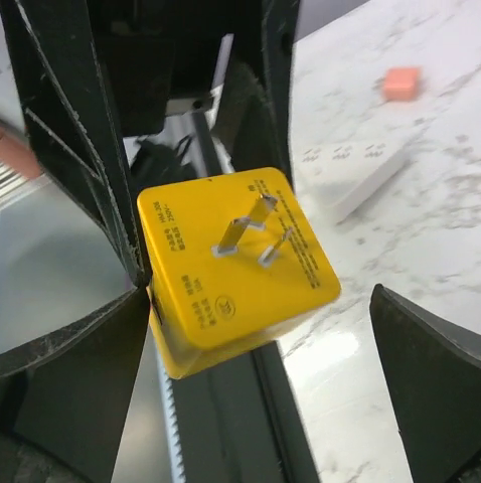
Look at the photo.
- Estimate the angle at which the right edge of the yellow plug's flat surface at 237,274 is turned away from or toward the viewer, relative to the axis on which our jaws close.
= away from the viewer by 19°
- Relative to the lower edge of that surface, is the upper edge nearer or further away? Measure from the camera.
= further away
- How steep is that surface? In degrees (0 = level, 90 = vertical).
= 41°
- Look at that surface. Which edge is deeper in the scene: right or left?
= the right edge
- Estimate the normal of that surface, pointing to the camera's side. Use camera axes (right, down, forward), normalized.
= x=0.27, y=-0.45, z=-0.85
